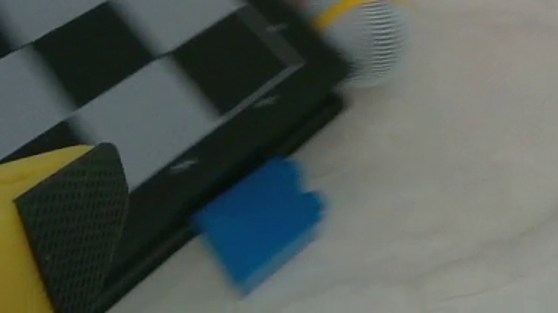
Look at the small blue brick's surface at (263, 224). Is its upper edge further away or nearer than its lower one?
Further away
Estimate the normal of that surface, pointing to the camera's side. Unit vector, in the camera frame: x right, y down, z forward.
x=0.01, y=-0.33, z=-0.94
